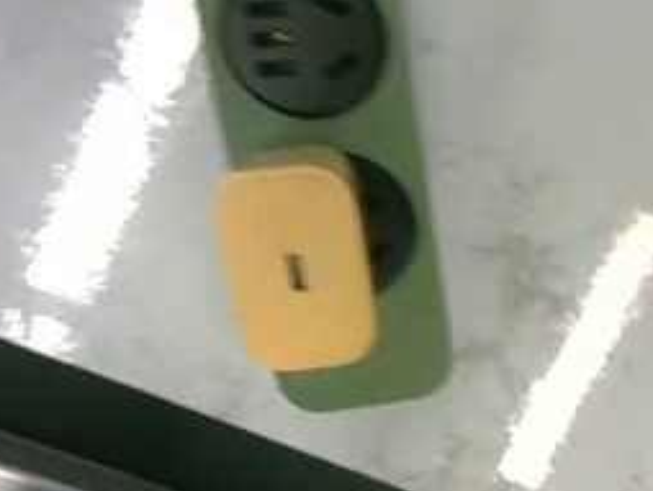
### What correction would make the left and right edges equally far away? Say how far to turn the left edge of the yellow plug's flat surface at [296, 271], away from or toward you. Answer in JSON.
{"turn": "toward", "degrees": 2}

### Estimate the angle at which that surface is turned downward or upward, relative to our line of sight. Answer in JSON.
{"direction": "down", "degrees": 12}

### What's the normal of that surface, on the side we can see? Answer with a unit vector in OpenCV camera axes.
[-0.01, 0.18, -0.98]

